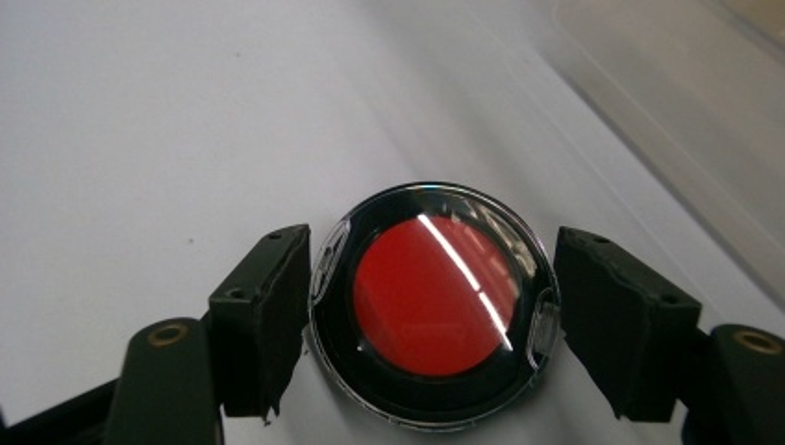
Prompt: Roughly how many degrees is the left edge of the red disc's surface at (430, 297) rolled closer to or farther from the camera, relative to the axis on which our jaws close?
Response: 4° farther from the camera

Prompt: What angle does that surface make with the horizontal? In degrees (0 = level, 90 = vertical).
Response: 1°

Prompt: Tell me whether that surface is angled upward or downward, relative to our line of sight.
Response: Upward

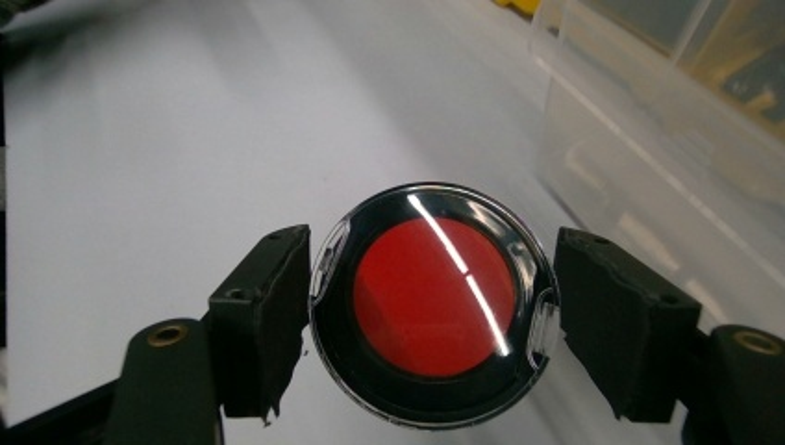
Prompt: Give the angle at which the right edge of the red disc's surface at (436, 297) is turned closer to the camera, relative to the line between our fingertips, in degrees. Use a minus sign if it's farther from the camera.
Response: 5

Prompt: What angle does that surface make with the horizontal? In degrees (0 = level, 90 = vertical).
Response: 13°

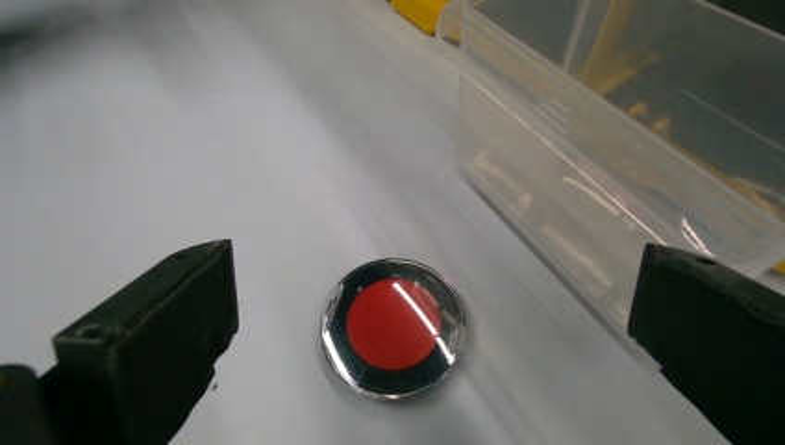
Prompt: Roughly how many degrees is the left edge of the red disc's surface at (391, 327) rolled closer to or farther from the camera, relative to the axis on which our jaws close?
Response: 3° farther from the camera

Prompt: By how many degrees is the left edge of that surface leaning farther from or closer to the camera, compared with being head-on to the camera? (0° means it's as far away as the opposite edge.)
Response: 3° farther from the camera

